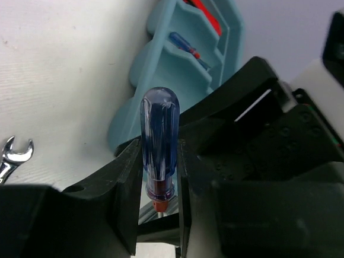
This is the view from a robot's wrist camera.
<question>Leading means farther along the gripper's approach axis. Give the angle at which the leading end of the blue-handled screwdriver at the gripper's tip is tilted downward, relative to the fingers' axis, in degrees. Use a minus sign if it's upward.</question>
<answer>-74</answer>
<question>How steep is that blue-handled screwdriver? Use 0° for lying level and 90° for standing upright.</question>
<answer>25°</answer>
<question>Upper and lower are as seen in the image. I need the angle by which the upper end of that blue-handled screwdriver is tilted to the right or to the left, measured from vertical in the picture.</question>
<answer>1° to the left</answer>
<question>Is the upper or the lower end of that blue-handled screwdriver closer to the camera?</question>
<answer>the upper end</answer>
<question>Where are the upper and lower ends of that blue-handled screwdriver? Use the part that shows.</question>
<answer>[159, 87] and [160, 212]</answer>
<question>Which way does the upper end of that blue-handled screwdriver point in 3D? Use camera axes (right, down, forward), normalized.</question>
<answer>[0.02, -0.79, -0.61]</answer>
